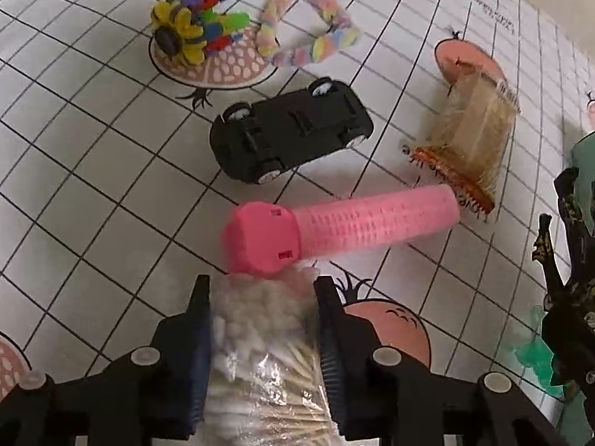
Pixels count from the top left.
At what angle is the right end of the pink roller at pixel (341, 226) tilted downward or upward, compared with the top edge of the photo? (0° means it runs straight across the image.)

11 deg up.

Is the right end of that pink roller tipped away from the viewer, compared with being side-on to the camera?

Yes.

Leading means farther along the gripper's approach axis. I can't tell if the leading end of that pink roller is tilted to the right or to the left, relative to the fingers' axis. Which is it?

Right.

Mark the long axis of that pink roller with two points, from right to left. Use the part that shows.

(458, 201) and (224, 248)

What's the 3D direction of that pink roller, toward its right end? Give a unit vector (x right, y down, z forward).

x=0.91, y=-0.16, z=0.38

